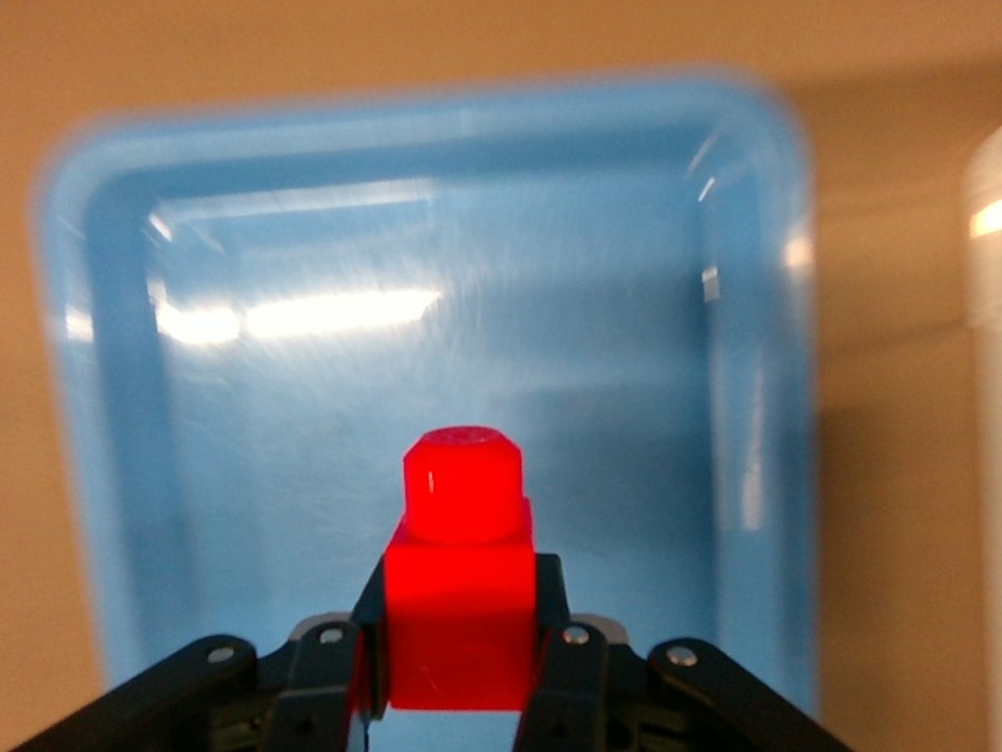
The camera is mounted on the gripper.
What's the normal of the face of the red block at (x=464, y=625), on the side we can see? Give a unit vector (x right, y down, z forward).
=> x=0.00, y=0.02, z=-1.00
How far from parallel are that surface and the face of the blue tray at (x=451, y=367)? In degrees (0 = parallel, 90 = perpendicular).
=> 5 deg
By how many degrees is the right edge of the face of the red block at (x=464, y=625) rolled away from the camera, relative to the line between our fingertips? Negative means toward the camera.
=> 0
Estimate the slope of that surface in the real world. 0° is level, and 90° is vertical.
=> 5 deg
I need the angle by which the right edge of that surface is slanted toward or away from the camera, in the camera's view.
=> 4 deg toward
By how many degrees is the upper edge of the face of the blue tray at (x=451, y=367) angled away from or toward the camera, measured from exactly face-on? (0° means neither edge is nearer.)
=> 5 deg toward
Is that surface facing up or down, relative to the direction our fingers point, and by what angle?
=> 1 deg down
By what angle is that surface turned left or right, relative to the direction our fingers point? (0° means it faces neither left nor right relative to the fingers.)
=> 0 deg
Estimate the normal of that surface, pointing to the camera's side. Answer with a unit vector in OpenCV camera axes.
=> x=-0.02, y=0.10, z=-0.99
